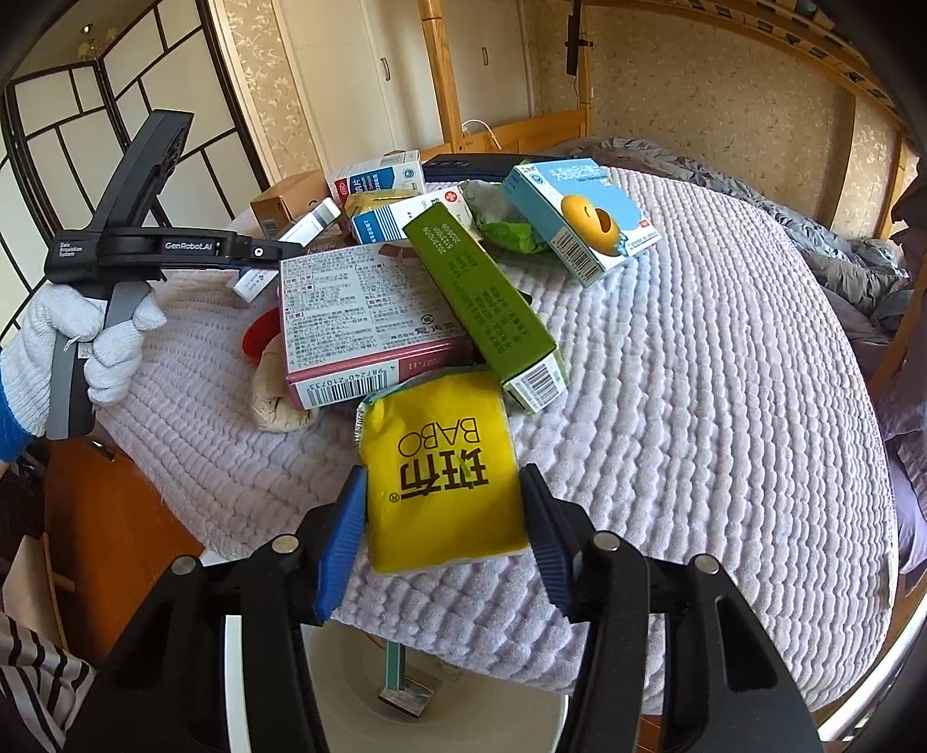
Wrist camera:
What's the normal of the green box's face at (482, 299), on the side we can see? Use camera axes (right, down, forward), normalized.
(-0.37, -0.29, -0.88)

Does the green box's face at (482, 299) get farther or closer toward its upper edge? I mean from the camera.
farther

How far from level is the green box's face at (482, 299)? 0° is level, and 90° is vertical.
25°

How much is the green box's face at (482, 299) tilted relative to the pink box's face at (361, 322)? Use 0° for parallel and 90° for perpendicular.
38°

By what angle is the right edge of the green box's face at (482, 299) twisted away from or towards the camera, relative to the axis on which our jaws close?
25° towards

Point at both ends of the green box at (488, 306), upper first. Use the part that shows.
(419, 215) and (552, 401)

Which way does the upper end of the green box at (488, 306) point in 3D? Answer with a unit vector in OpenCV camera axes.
(-0.45, -0.79, 0.42)

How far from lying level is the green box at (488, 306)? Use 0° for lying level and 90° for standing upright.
13°

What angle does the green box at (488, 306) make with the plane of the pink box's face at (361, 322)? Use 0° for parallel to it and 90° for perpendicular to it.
7°

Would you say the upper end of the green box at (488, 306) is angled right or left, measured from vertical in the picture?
left

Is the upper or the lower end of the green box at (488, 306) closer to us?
lower

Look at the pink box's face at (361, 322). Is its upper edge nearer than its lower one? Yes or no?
no

